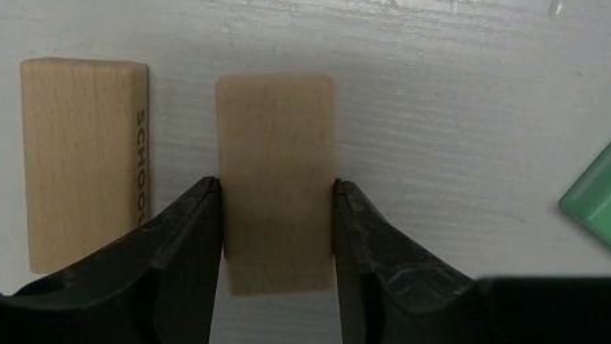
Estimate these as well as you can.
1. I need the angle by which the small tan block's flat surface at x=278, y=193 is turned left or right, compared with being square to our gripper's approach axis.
2° right.
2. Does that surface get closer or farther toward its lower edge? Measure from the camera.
Farther.
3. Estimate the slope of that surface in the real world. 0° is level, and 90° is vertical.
3°.
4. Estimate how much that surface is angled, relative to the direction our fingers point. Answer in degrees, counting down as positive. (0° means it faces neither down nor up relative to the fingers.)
-38
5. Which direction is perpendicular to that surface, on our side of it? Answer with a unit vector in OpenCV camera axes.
x=0.03, y=0.28, z=-0.96
